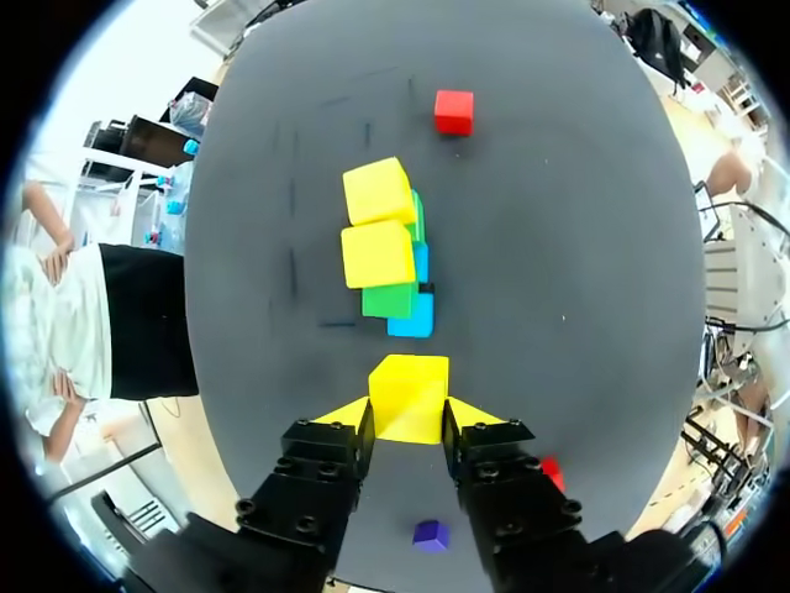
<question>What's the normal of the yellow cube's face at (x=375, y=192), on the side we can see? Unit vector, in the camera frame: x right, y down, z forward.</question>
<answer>x=-0.21, y=0.03, z=-0.98</answer>
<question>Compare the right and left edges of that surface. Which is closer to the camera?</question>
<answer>right</answer>
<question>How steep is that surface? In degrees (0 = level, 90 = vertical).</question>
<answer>2 deg</answer>
